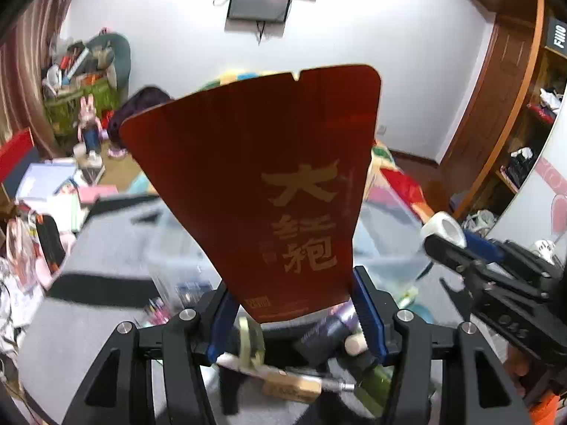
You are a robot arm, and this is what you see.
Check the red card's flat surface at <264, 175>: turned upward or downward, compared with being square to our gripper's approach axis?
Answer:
down
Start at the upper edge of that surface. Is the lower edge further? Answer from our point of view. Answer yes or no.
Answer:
yes
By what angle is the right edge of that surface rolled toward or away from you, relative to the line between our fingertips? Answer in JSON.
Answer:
{"direction": "away", "degrees": 9}
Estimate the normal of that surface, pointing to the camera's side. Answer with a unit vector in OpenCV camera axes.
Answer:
x=0.11, y=0.66, z=-0.74
